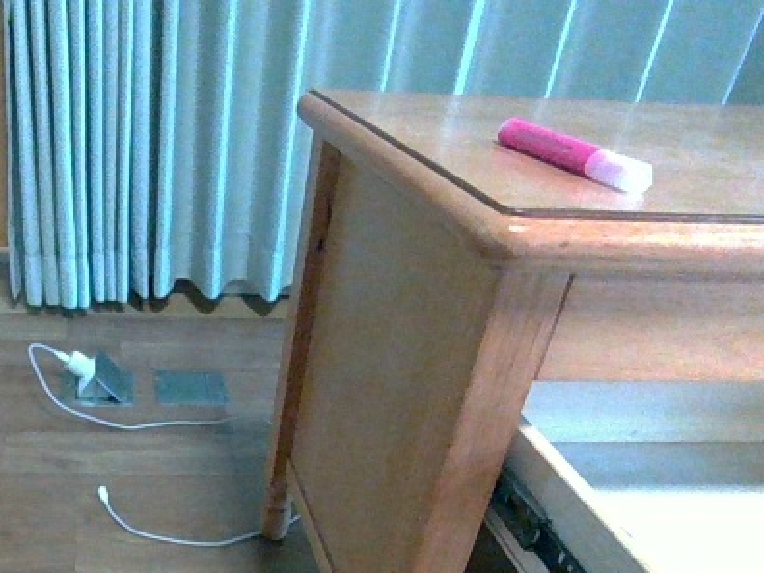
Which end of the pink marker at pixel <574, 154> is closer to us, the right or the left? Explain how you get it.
Ends: right <651, 183>; left <501, 127>
Axis, left to right (right, down, forward): [0.38, 0.37, -0.85]
Result: The right end
